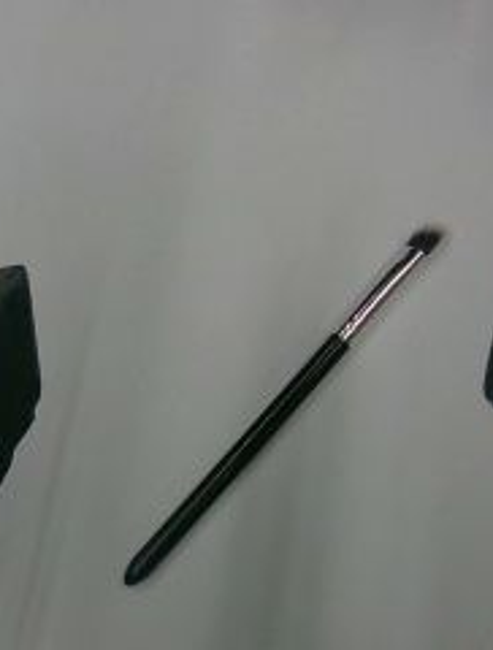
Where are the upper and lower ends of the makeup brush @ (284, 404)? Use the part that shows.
(437, 228) and (127, 584)
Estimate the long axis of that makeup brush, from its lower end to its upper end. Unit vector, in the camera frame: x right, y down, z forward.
[0.66, -0.73, 0.15]
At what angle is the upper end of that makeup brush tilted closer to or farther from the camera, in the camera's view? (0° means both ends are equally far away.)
6° farther.
